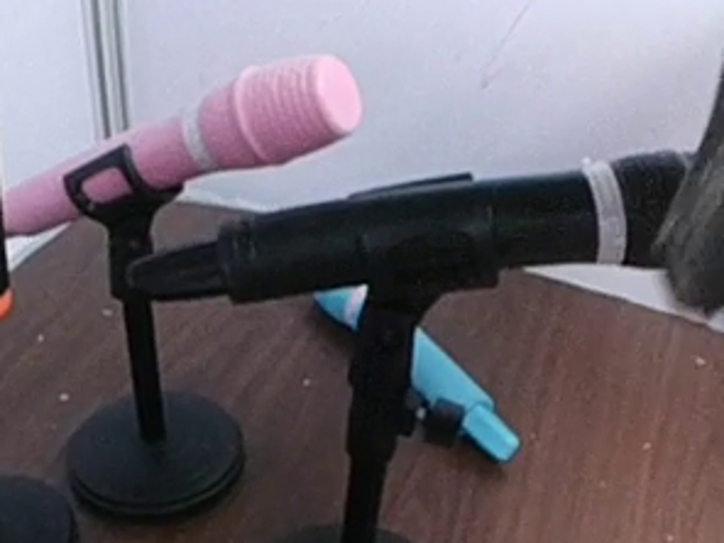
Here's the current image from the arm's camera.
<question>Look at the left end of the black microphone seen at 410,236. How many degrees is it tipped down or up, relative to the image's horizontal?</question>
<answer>Down by 8°.</answer>
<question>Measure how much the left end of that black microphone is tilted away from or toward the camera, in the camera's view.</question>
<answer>Away from the camera by 1°.</answer>
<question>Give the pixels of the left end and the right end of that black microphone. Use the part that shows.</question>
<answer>130,288 and 695,211</answer>
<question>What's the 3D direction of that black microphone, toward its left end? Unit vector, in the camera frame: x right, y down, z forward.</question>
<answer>(-0.98, 0.16, 0.08)</answer>
